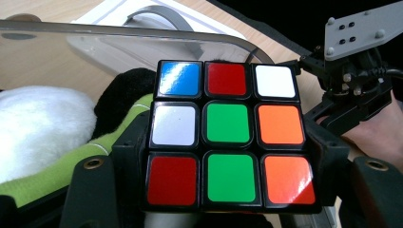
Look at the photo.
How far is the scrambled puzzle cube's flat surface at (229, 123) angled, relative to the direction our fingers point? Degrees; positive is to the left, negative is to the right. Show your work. Normal (right, down, forward): x=0.00, y=-0.43, z=-0.90
Fingers: x=0.00, y=-0.30, z=0.95
Result: 0
